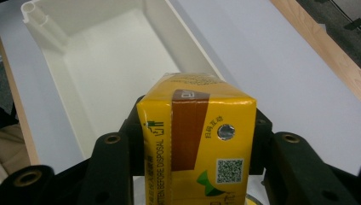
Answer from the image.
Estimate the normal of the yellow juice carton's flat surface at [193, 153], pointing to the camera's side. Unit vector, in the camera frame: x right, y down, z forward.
[0.00, 0.21, -0.98]
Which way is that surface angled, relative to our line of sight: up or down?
Down
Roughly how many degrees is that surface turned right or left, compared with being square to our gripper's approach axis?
1 degree left
